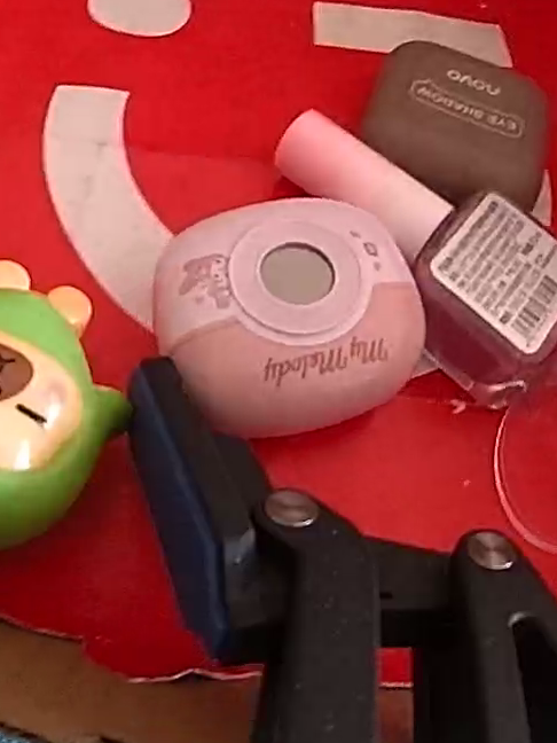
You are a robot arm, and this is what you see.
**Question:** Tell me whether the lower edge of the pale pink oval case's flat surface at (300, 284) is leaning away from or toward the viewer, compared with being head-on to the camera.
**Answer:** toward

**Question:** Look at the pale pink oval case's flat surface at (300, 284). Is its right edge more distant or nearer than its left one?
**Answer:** more distant

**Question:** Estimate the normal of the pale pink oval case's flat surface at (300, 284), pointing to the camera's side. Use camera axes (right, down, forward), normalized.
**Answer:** x=0.16, y=-0.41, z=-0.90

